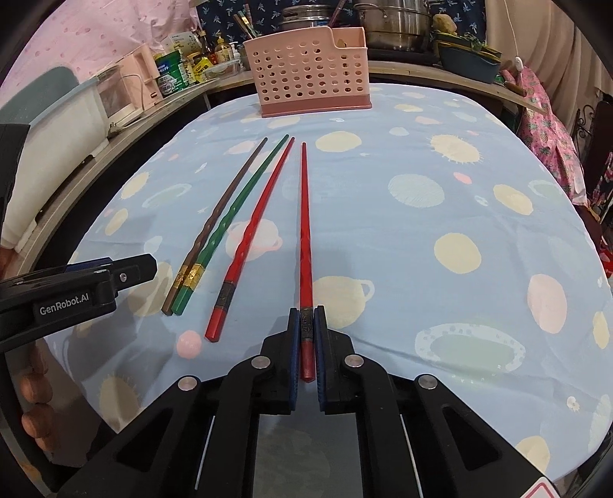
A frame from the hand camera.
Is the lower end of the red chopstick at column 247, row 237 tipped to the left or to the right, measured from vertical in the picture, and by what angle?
To the left by 22 degrees

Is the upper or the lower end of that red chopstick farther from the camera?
The upper end

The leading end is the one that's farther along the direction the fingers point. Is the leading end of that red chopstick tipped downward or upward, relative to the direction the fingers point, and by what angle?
Upward by 39 degrees

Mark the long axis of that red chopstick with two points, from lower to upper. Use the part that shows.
column 210, row 341 and column 293, row 137

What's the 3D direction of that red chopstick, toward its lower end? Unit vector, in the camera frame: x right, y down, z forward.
(-0.16, 0.78, -0.60)

